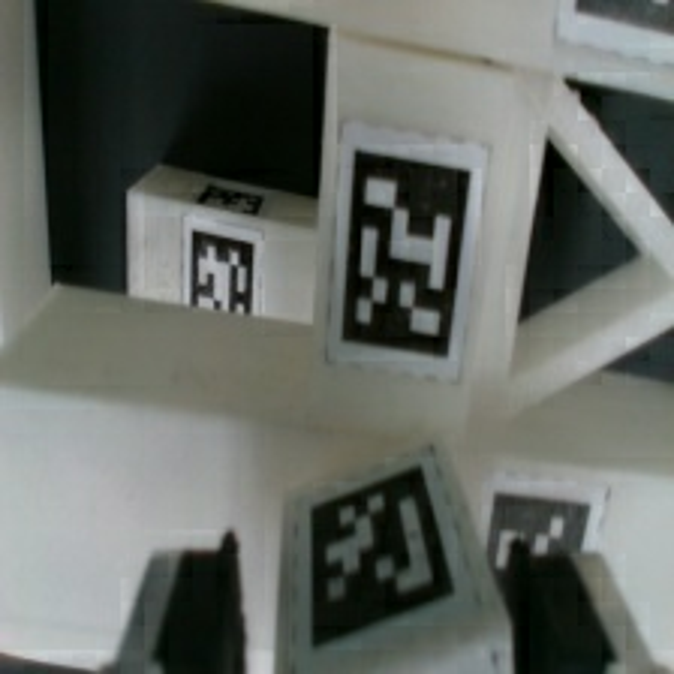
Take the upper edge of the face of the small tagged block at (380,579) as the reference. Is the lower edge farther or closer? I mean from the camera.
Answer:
Closer.
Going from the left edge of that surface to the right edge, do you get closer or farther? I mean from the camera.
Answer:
Closer.
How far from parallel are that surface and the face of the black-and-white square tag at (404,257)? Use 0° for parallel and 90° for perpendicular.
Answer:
90 deg.
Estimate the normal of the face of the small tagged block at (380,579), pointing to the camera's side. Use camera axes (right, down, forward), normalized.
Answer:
[-0.18, -0.91, -0.38]
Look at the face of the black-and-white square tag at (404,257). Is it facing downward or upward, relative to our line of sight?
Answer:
Down.
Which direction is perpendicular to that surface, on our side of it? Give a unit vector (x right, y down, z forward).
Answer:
[0.02, 0.38, -0.92]
